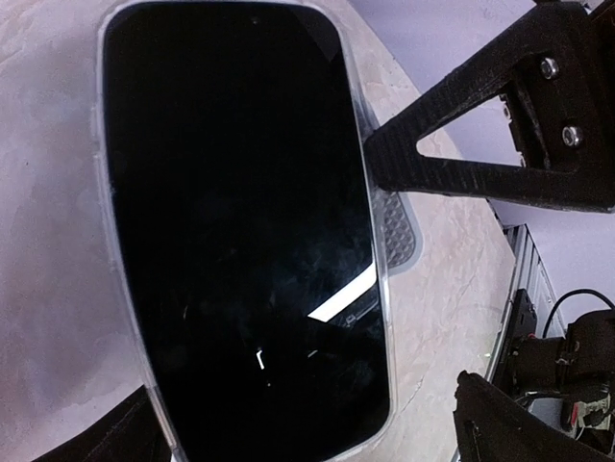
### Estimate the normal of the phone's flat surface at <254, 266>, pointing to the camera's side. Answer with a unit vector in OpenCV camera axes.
[0.43, -0.08, -0.90]

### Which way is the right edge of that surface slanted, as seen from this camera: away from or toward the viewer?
Away from the viewer

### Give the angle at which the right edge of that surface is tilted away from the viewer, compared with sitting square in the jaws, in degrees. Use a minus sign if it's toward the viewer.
26

